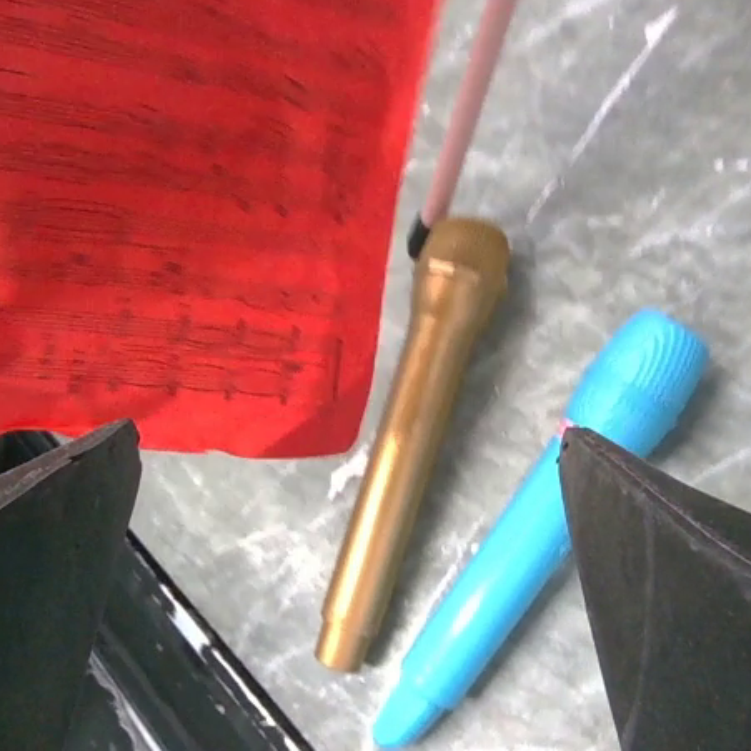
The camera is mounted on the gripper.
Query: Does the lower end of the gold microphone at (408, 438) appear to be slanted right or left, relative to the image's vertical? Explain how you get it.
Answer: Ends: lower (333, 669); upper (478, 220)
Result: left
